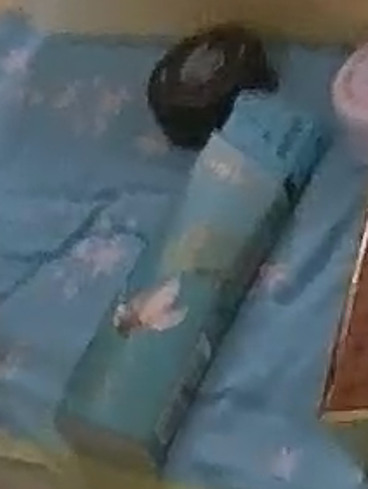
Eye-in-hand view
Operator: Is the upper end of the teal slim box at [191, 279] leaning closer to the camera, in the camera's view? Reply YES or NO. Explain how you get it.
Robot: Ends: upper [293, 101]; lower [100, 462]
Axis, lower to upper (right, down, forward): (0.45, -0.77, 0.46)
Result: NO
